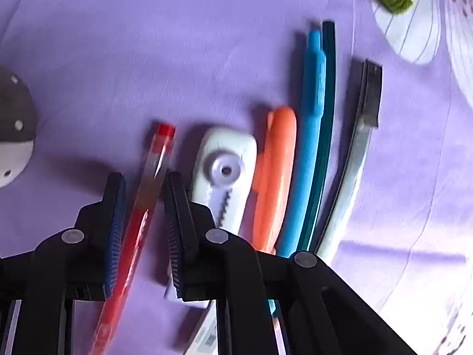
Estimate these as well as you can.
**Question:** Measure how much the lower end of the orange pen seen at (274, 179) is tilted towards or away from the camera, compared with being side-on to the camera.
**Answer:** away by 5°

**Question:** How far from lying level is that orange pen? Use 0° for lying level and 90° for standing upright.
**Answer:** 3°

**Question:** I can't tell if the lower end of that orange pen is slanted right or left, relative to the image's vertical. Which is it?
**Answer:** left

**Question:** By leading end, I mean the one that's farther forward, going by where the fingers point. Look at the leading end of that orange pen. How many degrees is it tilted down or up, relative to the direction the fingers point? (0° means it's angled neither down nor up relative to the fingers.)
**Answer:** up by 69°

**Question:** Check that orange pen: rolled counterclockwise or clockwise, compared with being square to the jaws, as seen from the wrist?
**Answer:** clockwise

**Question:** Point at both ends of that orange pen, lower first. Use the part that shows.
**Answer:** (260, 251) and (282, 106)

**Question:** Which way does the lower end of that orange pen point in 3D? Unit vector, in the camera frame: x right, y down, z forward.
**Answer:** x=-0.13, y=0.99, z=0.09

